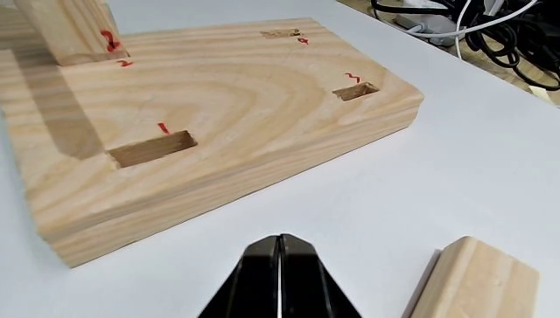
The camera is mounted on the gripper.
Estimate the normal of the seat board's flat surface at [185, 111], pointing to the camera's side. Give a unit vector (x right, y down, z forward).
x=0.16, y=-0.74, z=-0.65
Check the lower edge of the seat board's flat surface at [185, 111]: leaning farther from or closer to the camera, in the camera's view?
Closer.
